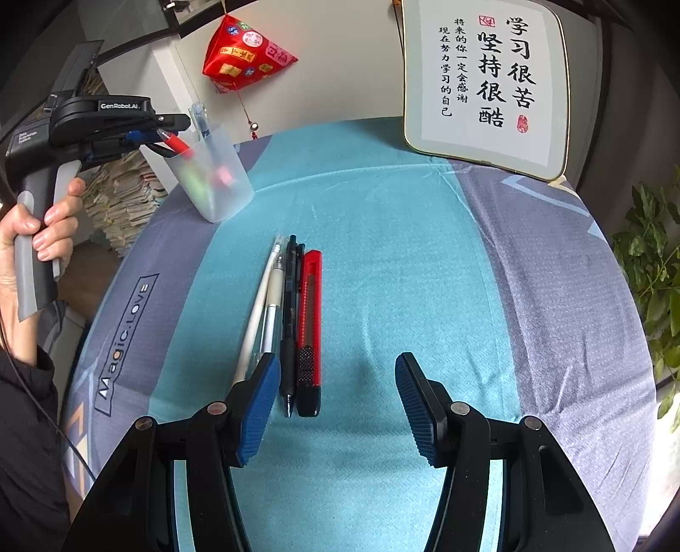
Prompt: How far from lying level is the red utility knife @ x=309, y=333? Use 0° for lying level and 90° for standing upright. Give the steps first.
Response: Ends: upper x=312, y=250; lower x=307, y=416
Axis, lower to upper (right, down, forward): [-0.03, -0.76, 0.64]
Up: [-0.19, -0.59, -0.78]
Result: 3 degrees.

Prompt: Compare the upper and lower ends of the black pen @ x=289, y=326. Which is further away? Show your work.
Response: Ends: upper x=293, y=235; lower x=288, y=417
Axis, lower to upper (right, down, forward): [-0.07, -0.78, 0.62]
Result: Upper.

